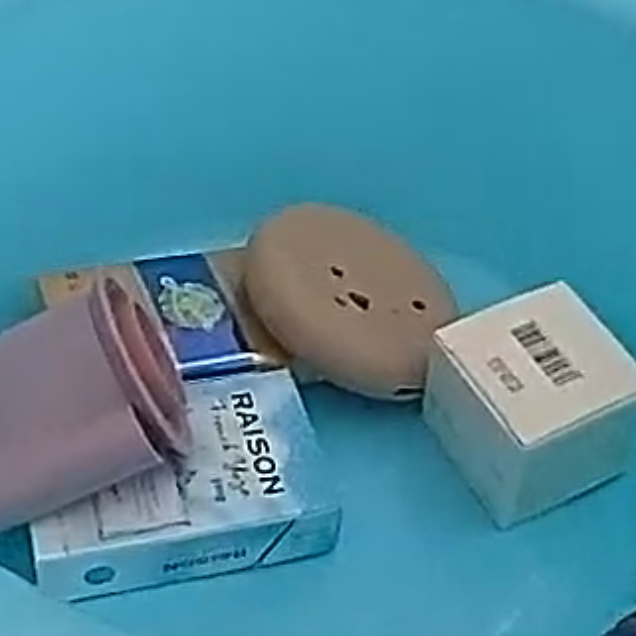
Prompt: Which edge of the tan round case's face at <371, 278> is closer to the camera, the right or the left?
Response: the left edge

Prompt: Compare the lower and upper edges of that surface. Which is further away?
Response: the upper edge

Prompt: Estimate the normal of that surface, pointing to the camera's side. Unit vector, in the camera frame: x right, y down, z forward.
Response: (0.48, -0.60, -0.64)

